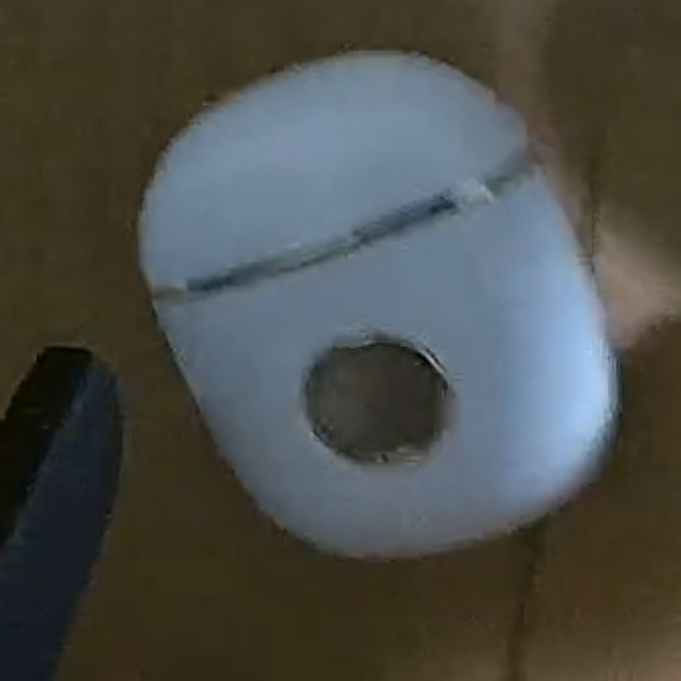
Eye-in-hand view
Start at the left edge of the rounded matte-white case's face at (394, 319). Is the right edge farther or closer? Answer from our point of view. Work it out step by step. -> Normal (right, down, forward): [-0.19, 0.35, -0.92]
Result: Closer
